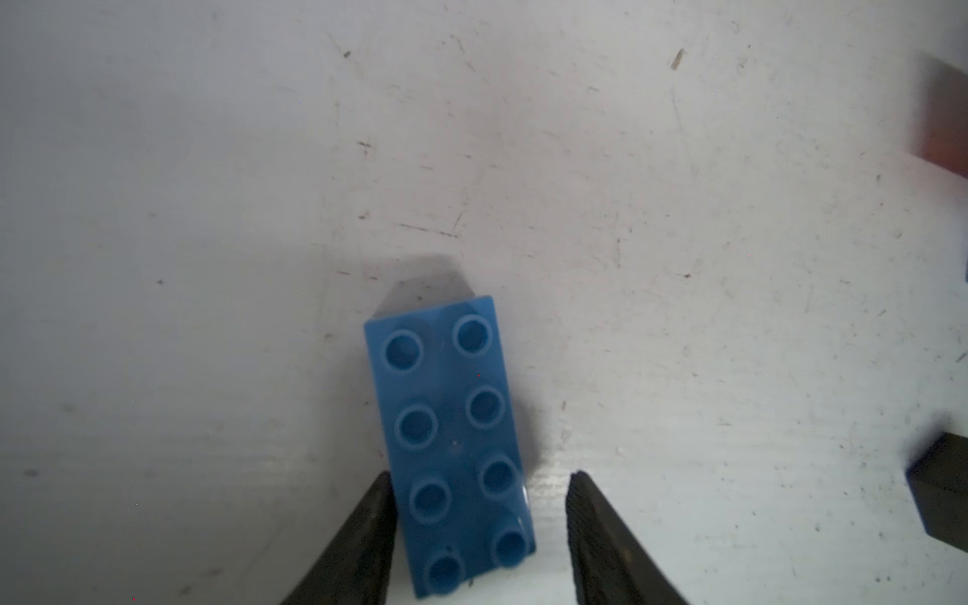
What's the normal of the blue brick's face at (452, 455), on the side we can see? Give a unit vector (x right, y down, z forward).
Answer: (0.24, 0.01, -0.97)
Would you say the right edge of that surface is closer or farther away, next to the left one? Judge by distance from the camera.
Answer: Farther away
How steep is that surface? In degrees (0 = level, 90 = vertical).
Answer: 1 degree
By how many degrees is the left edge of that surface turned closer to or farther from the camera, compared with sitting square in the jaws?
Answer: Closer to the camera by 14 degrees
